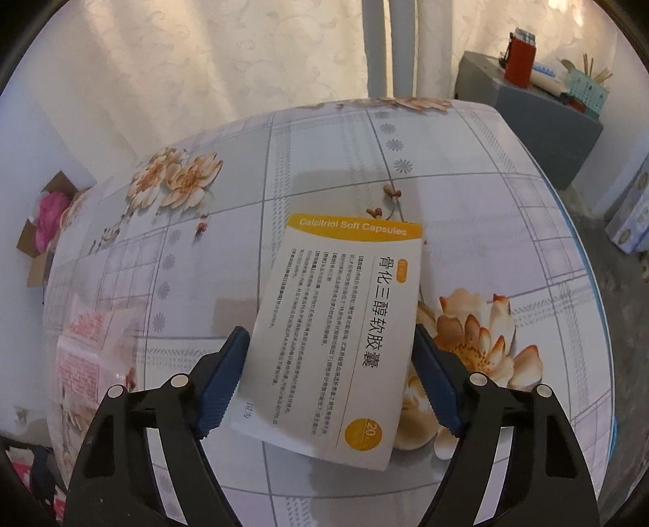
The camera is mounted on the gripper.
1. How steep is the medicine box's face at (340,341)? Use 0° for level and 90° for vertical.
6°.
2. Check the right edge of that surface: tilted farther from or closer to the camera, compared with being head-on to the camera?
Closer.
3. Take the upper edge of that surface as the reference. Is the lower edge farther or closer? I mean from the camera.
Closer.
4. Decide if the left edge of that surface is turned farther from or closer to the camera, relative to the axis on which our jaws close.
Farther.
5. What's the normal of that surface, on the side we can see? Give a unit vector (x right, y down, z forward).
(-0.21, -0.50, -0.84)
